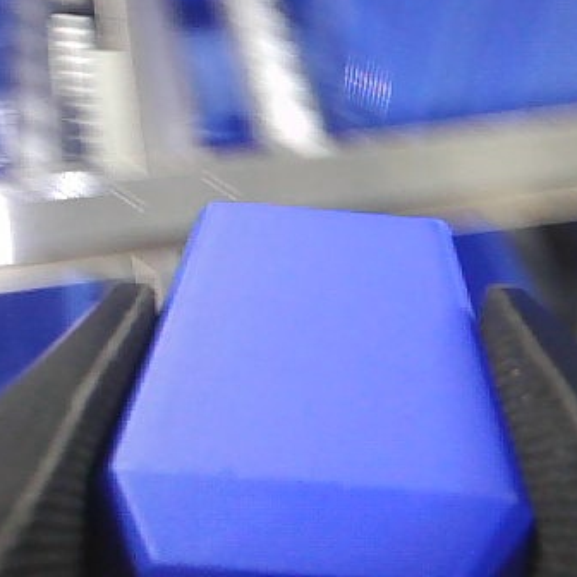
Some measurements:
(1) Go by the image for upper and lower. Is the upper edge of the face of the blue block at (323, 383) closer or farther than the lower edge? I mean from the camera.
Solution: farther
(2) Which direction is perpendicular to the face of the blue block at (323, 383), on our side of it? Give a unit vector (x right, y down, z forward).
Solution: [0.04, -0.86, -0.52]
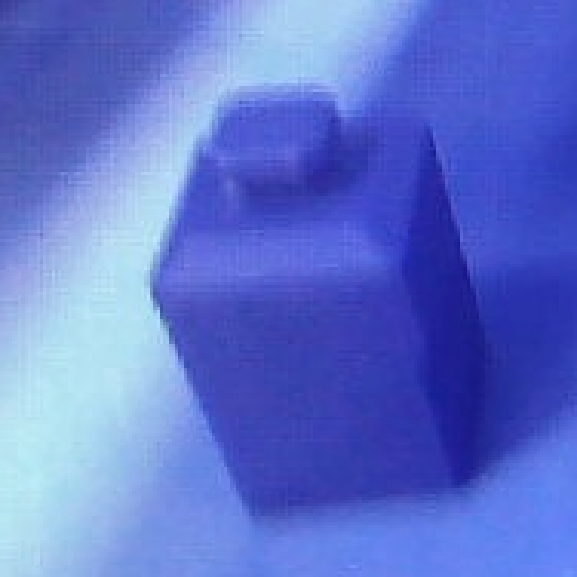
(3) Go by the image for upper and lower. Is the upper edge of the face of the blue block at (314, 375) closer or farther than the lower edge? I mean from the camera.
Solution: closer
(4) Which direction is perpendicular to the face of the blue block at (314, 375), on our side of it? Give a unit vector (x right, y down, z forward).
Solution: [-0.14, 0.70, -0.70]
